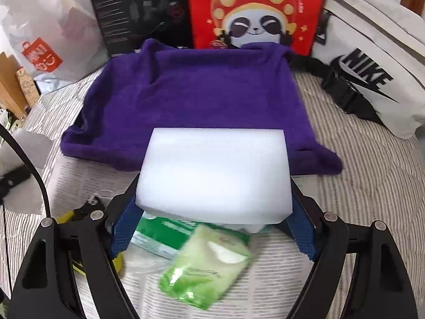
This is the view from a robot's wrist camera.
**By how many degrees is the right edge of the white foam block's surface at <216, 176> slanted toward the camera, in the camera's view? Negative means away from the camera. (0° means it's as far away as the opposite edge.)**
2

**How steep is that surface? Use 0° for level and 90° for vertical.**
8°

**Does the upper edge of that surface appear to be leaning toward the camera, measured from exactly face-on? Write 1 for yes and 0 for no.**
0

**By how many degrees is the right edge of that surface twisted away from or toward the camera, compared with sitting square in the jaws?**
3° toward

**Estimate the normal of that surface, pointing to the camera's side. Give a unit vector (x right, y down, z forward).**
[-0.05, -0.33, -0.94]

